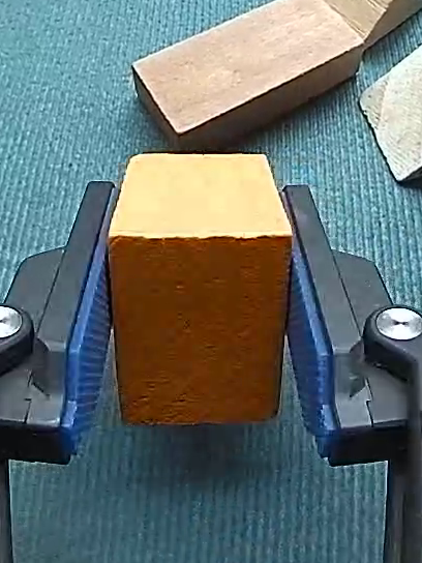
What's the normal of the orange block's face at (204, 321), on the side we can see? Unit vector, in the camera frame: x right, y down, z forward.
x=0.00, y=0.51, z=-0.86
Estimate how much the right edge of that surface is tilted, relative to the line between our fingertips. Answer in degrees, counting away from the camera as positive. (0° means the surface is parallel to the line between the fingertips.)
-2
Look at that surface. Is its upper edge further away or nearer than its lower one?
Nearer.
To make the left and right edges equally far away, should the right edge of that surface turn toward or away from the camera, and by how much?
Turn it 1° away from the camera.
